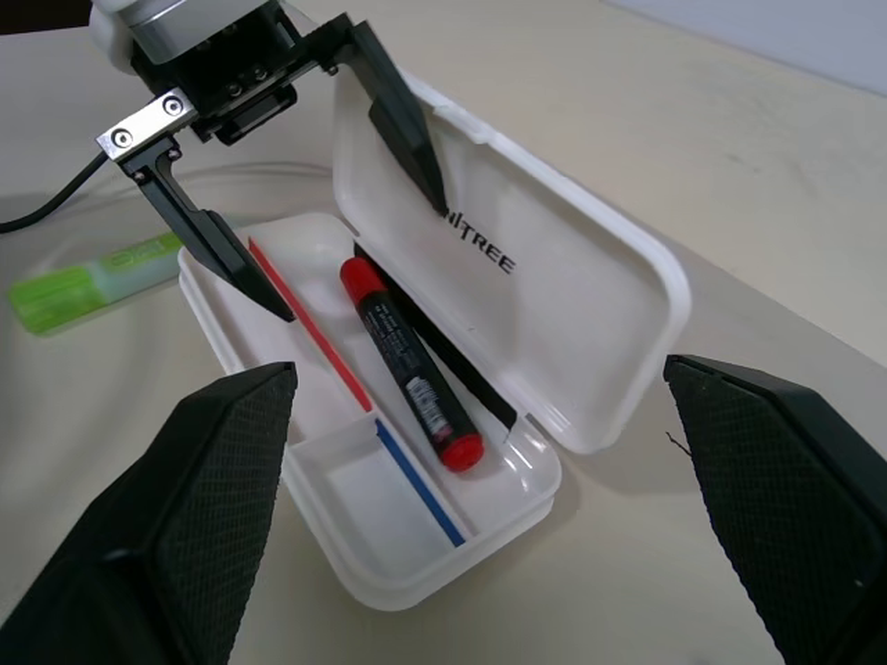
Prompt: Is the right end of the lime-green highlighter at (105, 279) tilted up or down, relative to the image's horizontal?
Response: Up.

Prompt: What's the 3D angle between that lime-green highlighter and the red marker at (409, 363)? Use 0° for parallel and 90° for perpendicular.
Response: 75°.

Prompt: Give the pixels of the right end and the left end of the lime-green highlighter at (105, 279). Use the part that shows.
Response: (183, 248) and (17, 315)

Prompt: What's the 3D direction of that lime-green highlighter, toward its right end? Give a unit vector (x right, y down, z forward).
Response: x=0.74, y=-0.46, z=0.50

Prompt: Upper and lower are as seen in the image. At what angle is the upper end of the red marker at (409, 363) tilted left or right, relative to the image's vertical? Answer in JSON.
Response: {"direction": "left", "degrees": 31}

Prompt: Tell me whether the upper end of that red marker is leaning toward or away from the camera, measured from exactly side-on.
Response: Away.

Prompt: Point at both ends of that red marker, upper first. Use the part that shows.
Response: (347, 260) and (471, 467)

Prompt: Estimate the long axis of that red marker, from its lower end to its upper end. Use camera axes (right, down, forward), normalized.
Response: x=-0.46, y=-0.67, z=0.59

